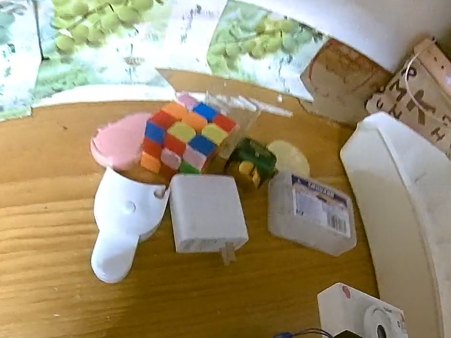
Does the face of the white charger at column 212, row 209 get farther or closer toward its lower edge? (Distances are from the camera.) closer
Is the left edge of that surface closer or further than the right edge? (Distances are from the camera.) closer
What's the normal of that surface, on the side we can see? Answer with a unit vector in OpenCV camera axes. x=0.35, y=-0.55, z=-0.75
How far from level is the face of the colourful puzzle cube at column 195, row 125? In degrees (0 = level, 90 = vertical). 0 degrees
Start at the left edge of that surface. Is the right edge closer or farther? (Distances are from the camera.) farther
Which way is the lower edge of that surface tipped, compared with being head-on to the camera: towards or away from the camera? towards
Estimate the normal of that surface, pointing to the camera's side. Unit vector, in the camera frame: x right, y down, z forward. x=0.37, y=-0.56, z=-0.74
